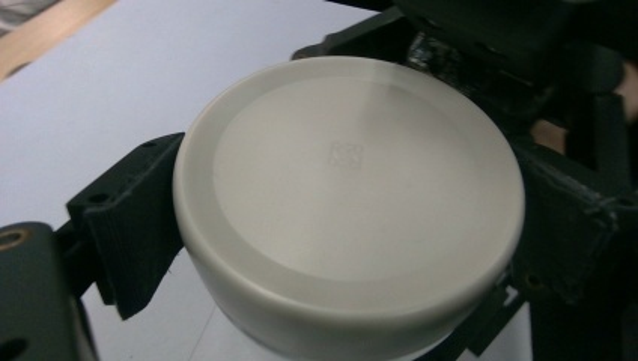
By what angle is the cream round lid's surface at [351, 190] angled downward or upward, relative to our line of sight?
32 deg up.

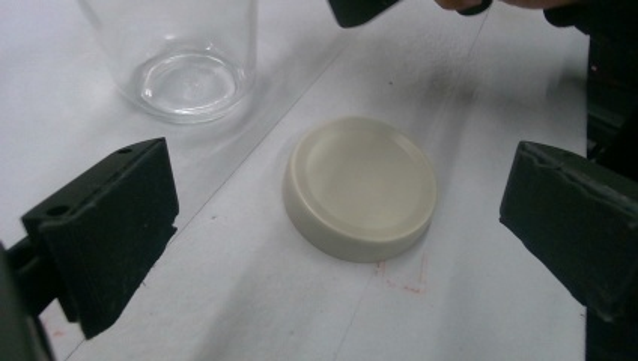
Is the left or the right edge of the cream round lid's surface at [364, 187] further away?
Right.

